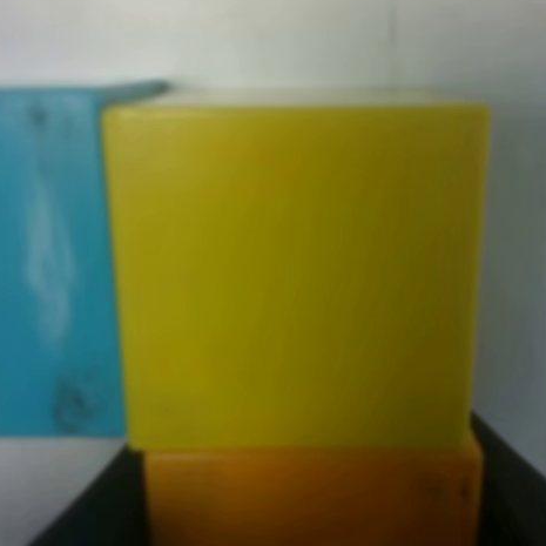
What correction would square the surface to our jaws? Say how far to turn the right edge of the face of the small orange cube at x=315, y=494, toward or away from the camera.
Turn it 2° away from the camera.
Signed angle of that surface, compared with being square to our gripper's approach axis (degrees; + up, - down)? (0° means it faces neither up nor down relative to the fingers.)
2
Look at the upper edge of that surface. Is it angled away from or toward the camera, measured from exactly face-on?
Toward.
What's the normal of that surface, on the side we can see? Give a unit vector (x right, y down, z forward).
x=-0.03, y=0.35, z=-0.94
